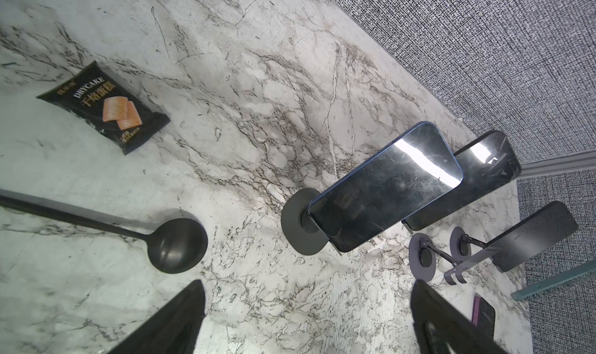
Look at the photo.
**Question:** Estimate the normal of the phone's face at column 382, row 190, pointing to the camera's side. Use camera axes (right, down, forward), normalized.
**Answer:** [-0.13, 0.31, -0.94]

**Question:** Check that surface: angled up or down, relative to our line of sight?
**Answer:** Down.

